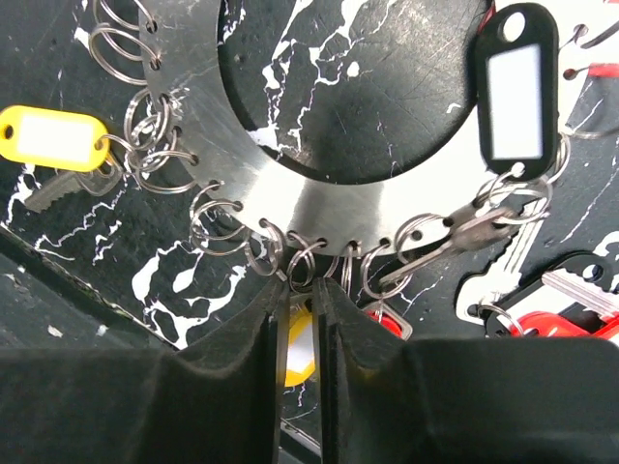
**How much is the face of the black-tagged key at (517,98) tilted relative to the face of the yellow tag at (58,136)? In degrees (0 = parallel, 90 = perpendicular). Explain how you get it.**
Normal (right, down, forward): (-0.67, 0.33, -0.66)
Other normal: (-0.08, 0.21, -0.97)
Result: 40 degrees

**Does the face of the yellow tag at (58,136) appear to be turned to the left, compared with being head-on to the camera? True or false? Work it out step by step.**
Normal (right, down, forward): (-0.08, 0.21, -0.97)
Result: true

